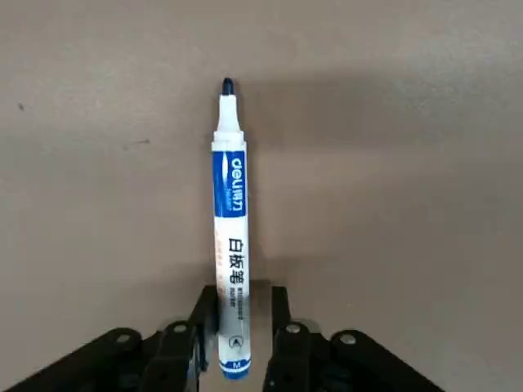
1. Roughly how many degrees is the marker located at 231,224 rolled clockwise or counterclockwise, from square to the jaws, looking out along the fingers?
0 degrees
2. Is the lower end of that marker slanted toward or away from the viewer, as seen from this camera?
away
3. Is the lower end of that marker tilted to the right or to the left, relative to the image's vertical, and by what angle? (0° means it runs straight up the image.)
right by 2 degrees
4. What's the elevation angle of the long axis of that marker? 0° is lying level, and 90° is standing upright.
5 degrees
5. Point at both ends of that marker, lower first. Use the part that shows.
236,379 and 227,77
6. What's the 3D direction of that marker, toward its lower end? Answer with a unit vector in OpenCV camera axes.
(0.01, 0.99, 0.16)
